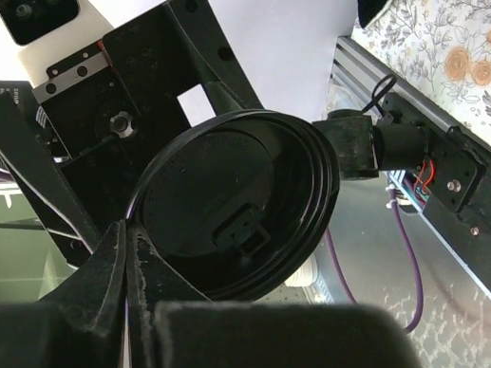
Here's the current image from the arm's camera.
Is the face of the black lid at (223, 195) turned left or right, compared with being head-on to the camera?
right
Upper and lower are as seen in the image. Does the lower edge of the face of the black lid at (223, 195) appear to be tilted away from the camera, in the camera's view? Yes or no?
yes
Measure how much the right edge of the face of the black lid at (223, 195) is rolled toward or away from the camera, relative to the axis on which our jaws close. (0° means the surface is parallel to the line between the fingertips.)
21° away
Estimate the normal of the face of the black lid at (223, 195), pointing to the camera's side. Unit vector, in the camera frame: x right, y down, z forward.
x=0.56, y=0.49, z=-0.67
